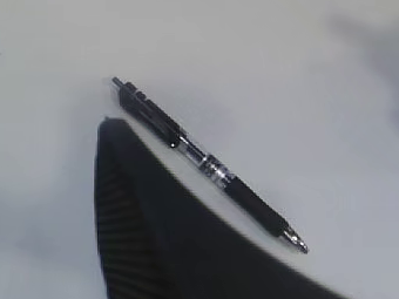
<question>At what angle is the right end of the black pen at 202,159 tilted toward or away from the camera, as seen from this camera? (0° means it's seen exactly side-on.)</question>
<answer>0 degrees.</answer>
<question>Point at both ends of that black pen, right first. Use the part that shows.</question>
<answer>307,252 and 112,80</answer>
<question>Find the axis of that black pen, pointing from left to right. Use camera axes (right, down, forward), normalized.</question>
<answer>[0.75, 0.66, -0.01]</answer>
